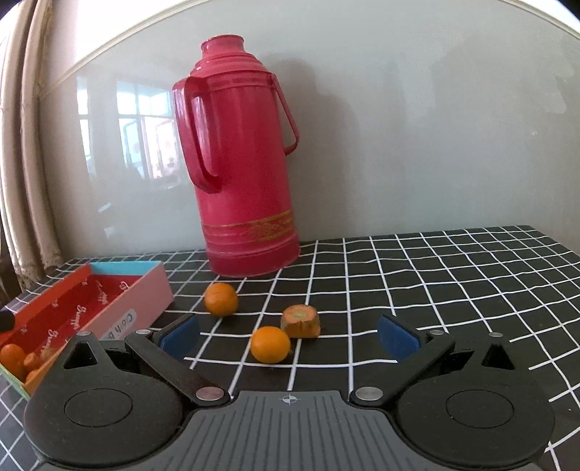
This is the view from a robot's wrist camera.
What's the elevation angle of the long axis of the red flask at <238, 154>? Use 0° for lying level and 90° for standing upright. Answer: 89 degrees
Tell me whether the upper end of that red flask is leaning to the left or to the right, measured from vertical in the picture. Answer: to the left
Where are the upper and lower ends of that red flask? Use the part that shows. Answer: <223, 35> and <257, 275>
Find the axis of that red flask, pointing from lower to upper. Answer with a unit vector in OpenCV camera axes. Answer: x=-0.11, y=-0.94, z=-0.32
